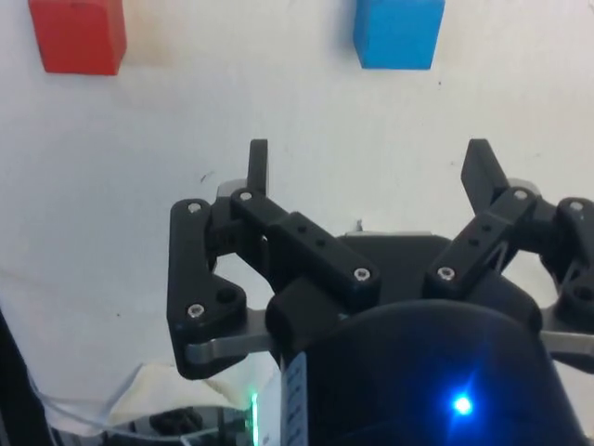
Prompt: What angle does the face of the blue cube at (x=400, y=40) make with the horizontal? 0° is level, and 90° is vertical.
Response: 2 deg

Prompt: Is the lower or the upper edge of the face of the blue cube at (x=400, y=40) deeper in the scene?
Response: the lower edge

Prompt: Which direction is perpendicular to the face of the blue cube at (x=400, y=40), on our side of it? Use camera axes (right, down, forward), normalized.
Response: x=0.02, y=0.66, z=-0.75

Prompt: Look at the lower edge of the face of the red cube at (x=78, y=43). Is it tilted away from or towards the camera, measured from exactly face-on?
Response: away from the camera

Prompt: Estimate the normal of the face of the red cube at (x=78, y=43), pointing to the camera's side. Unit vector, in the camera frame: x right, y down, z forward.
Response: x=0.05, y=0.67, z=-0.74

